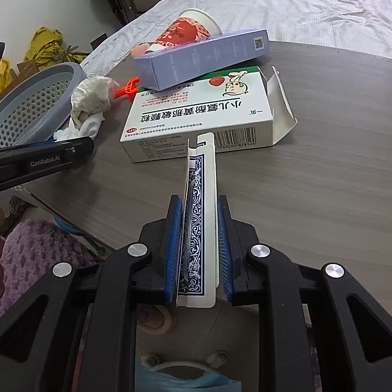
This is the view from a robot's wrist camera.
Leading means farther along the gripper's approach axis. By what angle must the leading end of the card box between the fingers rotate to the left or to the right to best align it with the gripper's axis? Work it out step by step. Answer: Ends: upper (202, 132); lower (198, 308)
Axis, lower to upper (right, down, forward): x=0.03, y=-0.82, z=0.57
Fingers: x=0.00, y=-0.44, z=0.90
Result: turn it left by 2 deg
